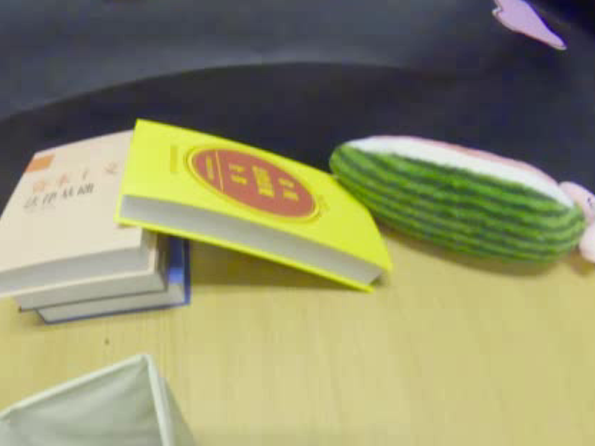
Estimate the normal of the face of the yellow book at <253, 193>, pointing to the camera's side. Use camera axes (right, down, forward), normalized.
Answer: [0.49, -0.70, -0.52]
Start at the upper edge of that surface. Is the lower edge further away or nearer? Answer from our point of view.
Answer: nearer
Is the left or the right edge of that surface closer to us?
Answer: the left edge
